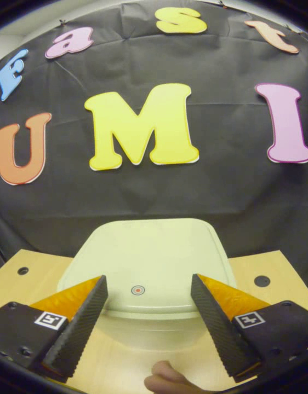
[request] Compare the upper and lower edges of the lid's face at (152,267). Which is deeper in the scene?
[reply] upper
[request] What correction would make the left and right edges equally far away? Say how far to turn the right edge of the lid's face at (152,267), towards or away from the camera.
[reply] turn it away from the camera by 6°
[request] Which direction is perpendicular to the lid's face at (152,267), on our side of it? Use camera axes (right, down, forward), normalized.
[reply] x=-0.08, y=-0.93, z=-0.36
